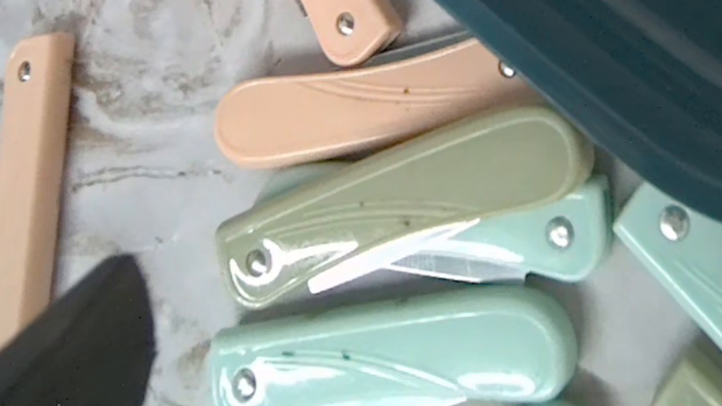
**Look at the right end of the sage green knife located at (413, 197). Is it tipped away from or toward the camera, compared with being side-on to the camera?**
Toward

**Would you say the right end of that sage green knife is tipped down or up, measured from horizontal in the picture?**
Up

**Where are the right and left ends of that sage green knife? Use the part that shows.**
(586, 133) and (220, 268)

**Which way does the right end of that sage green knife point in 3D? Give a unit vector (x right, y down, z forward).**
(0.83, -0.24, -0.51)

